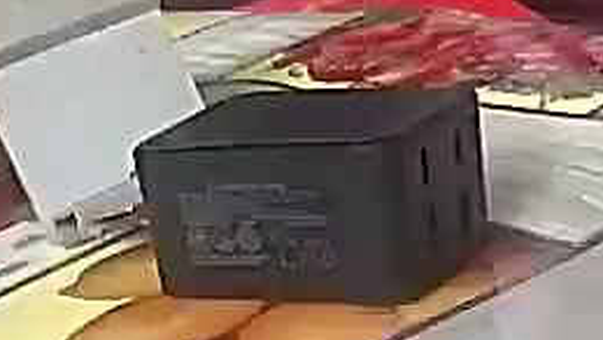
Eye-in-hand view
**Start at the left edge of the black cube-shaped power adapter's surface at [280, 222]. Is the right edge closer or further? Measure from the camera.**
closer

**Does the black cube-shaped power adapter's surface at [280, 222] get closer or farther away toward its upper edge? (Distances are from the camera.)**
closer

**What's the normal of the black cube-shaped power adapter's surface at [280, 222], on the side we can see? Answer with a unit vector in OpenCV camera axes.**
(-0.53, 0.33, -0.78)

